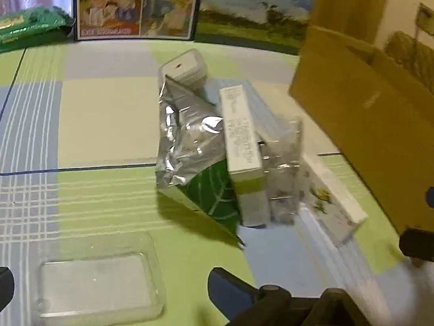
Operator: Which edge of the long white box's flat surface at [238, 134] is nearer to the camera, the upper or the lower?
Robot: lower
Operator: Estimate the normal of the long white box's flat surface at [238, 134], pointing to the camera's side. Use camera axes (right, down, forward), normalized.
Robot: (-0.20, -0.69, -0.70)
